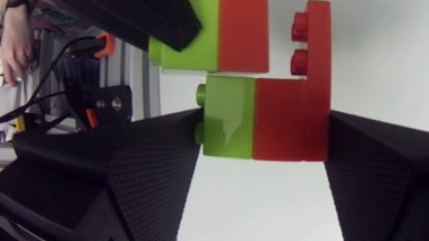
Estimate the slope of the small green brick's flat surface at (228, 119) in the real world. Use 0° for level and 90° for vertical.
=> 24 degrees
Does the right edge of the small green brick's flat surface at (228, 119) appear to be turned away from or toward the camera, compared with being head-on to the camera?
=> toward the camera
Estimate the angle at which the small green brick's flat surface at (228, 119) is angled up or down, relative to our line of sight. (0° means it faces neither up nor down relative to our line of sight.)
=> down by 6 degrees
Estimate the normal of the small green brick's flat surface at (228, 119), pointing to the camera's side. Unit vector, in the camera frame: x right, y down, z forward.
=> (-0.25, 0.11, -0.96)
